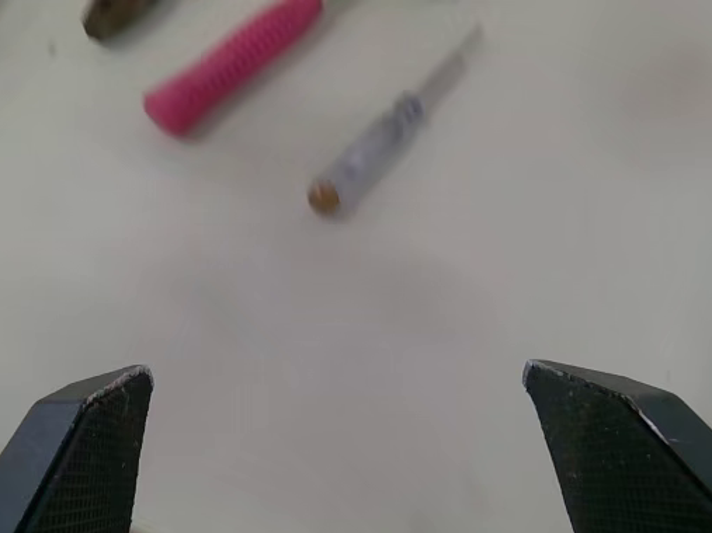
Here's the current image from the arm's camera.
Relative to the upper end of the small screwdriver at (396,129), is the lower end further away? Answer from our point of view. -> no
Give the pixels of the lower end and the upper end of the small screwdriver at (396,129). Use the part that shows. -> (317,213) and (486,32)
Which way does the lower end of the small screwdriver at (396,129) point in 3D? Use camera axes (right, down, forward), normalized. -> [-0.55, 0.65, -0.52]
